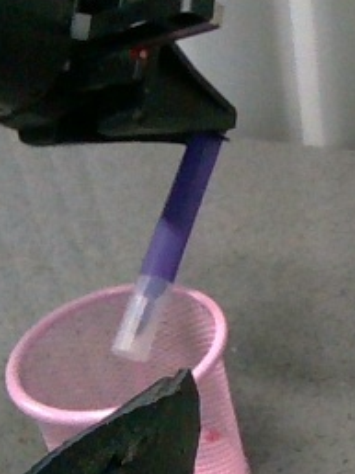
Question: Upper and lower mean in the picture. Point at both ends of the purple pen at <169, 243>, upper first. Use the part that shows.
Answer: <211, 132> and <125, 357>

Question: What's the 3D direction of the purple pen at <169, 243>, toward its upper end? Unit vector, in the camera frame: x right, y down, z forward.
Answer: (0.34, -0.93, -0.15)

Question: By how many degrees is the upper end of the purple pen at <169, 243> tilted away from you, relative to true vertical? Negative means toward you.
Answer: 18

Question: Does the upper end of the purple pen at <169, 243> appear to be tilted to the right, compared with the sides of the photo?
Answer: Yes.

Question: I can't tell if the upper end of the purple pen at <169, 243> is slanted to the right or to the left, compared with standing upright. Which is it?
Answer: Right.

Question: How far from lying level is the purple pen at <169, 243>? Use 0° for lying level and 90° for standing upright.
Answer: 54 degrees.

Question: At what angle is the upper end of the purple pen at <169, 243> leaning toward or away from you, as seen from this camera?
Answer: Toward by 9 degrees.

